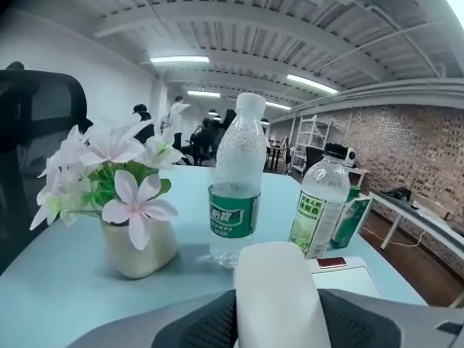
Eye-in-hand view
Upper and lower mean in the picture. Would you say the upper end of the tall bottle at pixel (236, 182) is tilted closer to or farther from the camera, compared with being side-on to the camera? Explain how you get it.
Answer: Ends: upper (255, 94); lower (226, 267)
Axis, lower to upper (right, down, forward): x=0.16, y=-0.98, z=-0.07
Result: closer
